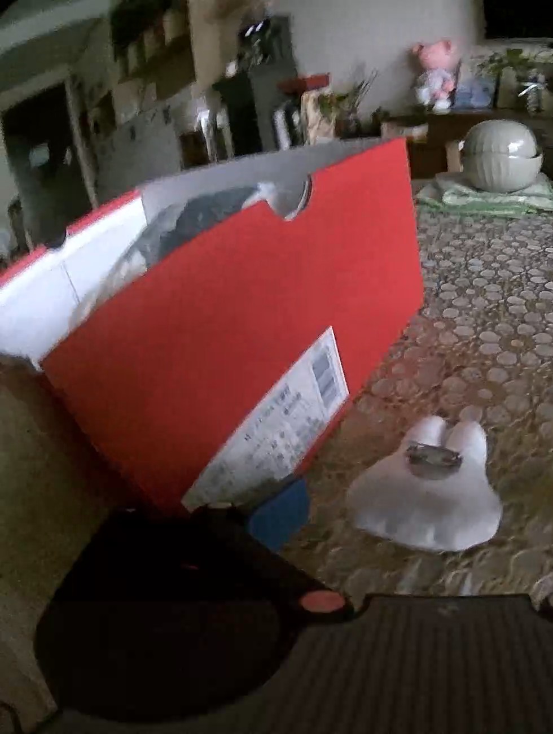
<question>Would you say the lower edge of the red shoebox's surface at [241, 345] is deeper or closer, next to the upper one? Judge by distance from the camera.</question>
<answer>Deeper</answer>
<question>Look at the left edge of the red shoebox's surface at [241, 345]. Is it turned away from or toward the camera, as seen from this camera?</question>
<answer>Toward the camera</answer>
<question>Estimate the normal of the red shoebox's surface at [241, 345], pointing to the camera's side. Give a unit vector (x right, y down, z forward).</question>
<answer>[0.74, 0.17, -0.65]</answer>
